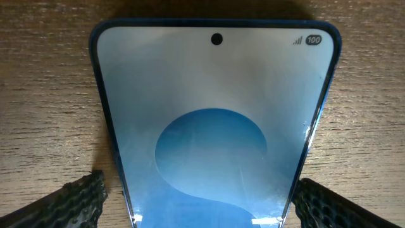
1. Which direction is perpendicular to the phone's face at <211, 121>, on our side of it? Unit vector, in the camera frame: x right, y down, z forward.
x=0.00, y=0.48, z=-0.88
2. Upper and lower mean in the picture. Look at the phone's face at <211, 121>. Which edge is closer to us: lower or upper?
The upper edge.
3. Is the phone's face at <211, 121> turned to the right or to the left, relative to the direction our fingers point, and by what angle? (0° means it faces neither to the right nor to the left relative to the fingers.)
1 degree to the right.
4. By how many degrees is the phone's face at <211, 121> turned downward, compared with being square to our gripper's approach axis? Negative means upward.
3
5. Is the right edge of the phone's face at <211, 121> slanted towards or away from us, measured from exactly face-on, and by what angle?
3 degrees away from us.
